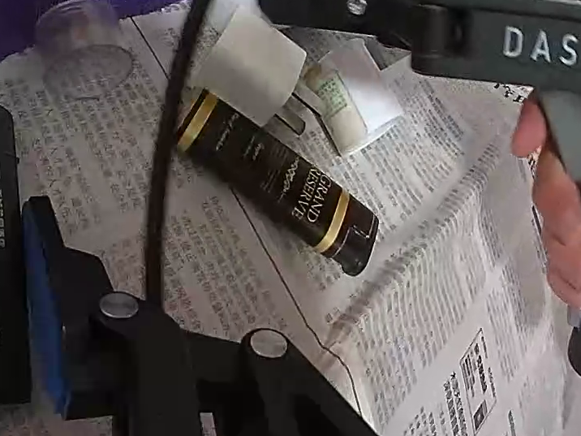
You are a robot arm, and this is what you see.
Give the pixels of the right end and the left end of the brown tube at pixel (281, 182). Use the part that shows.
(373, 256) and (185, 111)

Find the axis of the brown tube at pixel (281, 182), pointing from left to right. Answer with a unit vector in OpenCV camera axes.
[0.77, 0.56, 0.31]

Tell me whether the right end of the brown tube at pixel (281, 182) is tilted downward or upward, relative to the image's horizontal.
down

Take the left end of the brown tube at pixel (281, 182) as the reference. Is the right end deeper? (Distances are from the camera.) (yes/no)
yes

